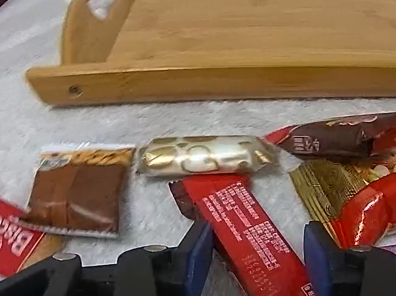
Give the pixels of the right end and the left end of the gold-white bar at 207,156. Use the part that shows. 279,153 and 135,158
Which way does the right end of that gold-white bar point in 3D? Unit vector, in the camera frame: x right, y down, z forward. (1.00, -0.03, -0.05)
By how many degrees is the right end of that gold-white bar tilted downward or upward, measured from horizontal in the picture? upward by 2°
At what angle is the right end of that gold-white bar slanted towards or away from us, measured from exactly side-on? towards us by 1°
